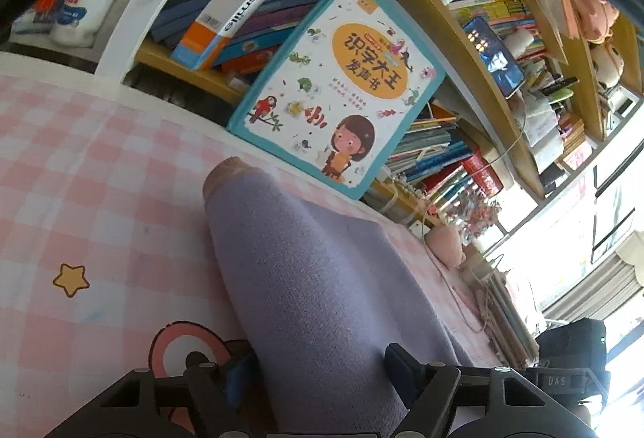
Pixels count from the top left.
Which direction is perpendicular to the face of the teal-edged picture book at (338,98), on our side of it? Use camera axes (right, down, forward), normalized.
(0.43, 0.43, -0.79)

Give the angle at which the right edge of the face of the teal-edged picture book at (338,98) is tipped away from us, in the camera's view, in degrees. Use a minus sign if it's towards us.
29

